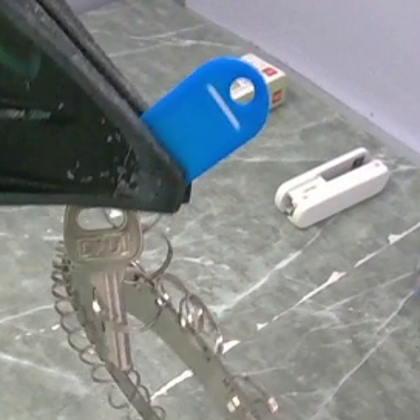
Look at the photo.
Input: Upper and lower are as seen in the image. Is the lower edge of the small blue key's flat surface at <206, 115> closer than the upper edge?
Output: no
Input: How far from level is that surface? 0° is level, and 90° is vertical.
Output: 71°
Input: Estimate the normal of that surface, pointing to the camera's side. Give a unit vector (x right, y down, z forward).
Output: [-0.07, 0.40, -0.92]
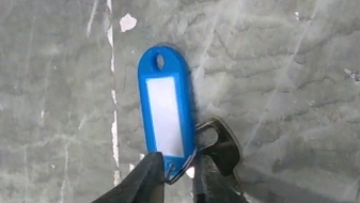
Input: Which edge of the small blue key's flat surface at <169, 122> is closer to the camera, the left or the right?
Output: right
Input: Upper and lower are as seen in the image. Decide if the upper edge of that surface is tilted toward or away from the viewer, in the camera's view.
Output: toward
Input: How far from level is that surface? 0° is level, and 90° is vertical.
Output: 2°
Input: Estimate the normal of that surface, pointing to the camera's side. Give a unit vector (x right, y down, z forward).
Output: [-0.55, 0.20, -0.81]
